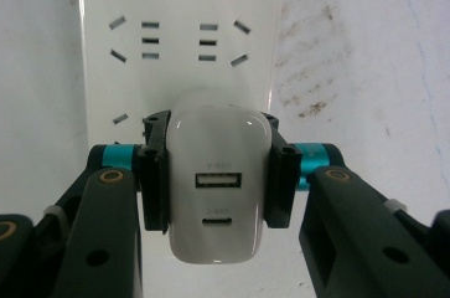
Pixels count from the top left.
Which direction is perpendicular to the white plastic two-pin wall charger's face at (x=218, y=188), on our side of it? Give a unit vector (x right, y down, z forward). x=0.12, y=0.32, z=-0.94
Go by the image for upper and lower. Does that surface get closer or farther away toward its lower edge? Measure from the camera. farther away
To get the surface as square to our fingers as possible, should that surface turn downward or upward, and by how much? turn it 1° up
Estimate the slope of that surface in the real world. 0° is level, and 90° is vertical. 2°
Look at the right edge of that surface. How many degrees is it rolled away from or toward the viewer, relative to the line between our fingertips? 1° toward
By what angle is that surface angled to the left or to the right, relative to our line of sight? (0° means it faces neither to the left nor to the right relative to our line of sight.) 6° right
